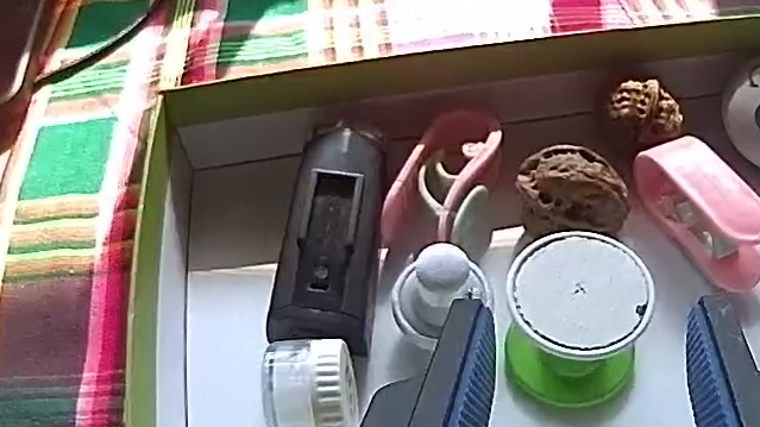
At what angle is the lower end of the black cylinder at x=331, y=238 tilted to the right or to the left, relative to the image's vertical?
to the left by 8 degrees
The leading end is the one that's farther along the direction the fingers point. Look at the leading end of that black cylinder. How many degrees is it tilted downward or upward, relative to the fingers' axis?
upward by 35 degrees
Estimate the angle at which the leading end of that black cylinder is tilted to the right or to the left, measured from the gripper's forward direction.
to the left by 5 degrees
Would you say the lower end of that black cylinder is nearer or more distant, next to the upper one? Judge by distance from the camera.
nearer
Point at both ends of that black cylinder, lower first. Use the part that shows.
x=317, y=352 and x=349, y=124
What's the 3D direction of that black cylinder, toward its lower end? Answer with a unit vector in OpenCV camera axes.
(-0.10, 0.84, -0.54)
